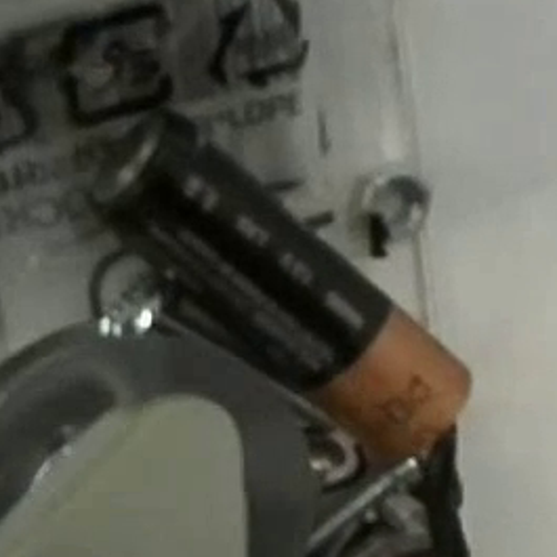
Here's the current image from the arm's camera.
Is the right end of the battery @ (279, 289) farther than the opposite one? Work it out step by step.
Ends: right (442, 435); left (118, 145)
Axis, left to right (right, down, forward): [0.70, 0.64, 0.31]
Result: yes
